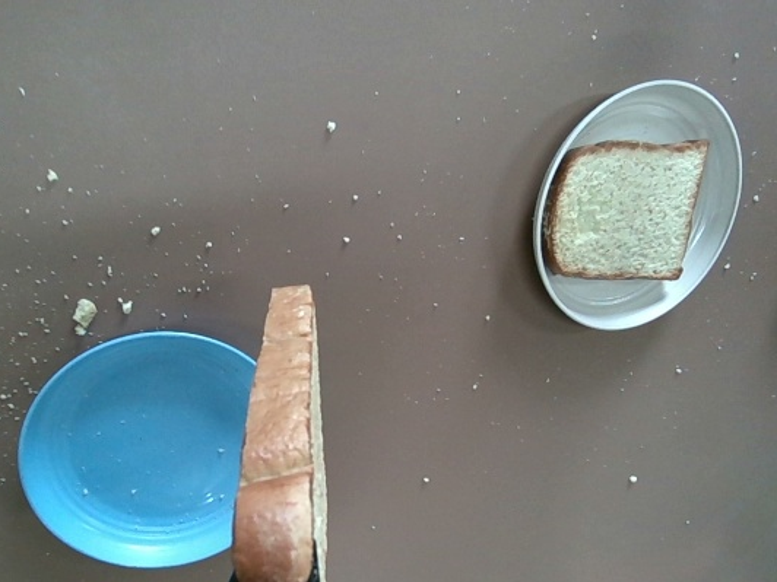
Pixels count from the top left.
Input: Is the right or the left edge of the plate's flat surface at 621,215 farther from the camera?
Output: Right
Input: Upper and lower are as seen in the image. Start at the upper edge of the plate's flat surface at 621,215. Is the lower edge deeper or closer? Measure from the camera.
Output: Deeper
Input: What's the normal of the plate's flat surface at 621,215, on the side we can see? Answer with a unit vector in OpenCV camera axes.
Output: x=0.39, y=0.21, z=-0.90
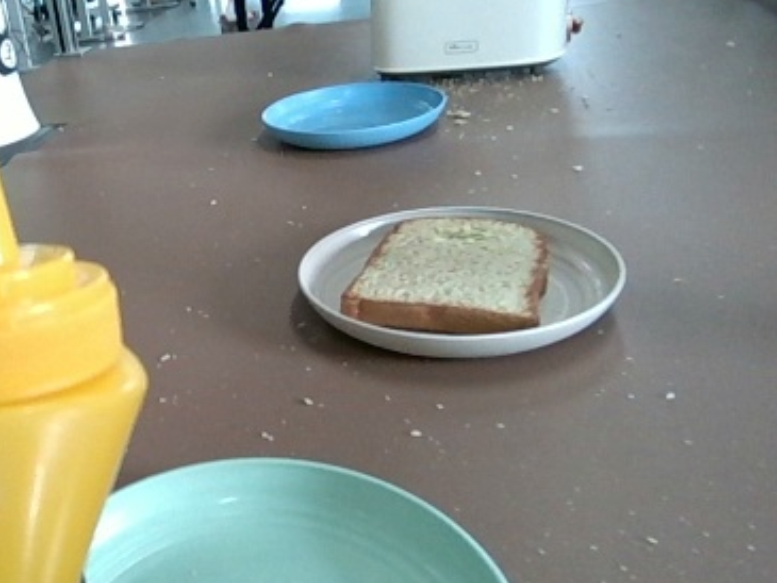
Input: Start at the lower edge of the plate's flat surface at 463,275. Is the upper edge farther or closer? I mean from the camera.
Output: Farther
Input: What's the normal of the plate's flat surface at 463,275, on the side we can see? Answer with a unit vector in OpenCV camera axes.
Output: x=0.00, y=-0.88, z=-0.47
